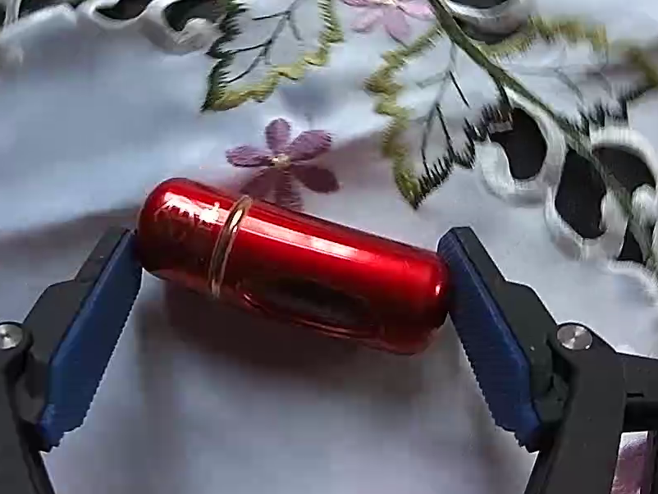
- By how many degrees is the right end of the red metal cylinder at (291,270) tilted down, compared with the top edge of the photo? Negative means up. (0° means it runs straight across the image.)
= 17
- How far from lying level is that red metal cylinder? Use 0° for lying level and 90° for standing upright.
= 4 deg
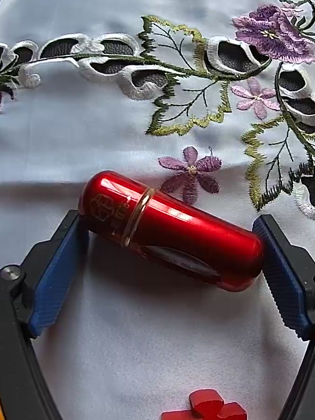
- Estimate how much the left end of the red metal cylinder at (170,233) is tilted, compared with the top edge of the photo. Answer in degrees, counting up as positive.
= 24
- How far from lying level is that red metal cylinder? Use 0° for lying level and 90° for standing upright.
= 4 deg
